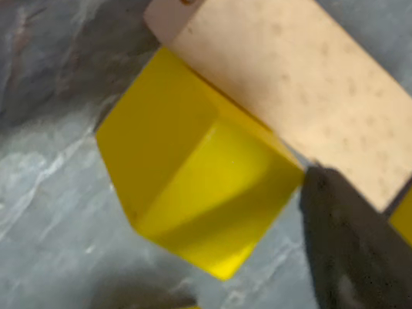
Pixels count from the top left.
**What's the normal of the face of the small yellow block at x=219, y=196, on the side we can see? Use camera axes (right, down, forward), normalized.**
x=0.41, y=0.58, z=-0.71

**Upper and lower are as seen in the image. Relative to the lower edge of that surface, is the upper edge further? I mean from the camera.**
No.

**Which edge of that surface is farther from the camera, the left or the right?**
Right.

